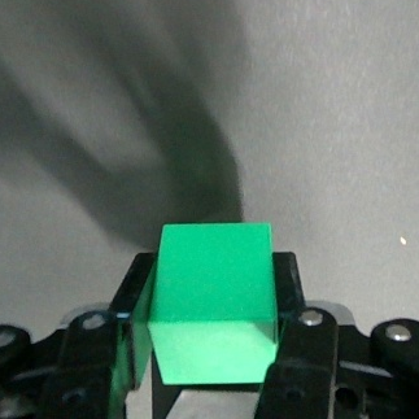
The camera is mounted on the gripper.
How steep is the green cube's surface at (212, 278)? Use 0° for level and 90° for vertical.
86 degrees.
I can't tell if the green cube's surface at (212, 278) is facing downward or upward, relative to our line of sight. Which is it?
Up.
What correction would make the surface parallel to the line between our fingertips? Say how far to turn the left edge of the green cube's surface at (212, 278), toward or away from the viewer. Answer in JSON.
{"turn": "away", "degrees": 1}
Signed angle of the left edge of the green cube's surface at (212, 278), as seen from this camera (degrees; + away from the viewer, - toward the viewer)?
4
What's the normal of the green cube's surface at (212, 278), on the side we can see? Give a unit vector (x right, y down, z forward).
x=-0.05, y=-0.69, z=-0.72
